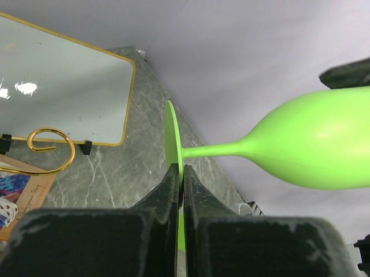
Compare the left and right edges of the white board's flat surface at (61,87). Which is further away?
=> right
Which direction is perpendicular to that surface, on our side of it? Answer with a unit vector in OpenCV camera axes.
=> [0.68, 0.18, -0.71]
